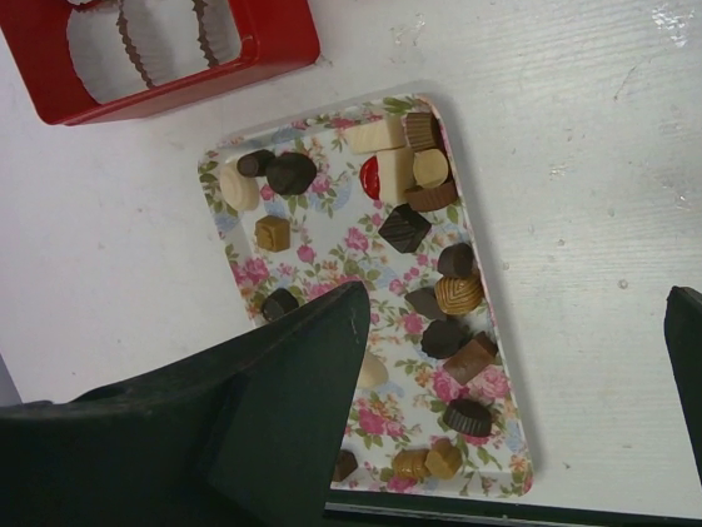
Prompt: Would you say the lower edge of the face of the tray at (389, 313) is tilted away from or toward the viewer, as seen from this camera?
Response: away from the viewer

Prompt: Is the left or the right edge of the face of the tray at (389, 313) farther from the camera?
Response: the left edge

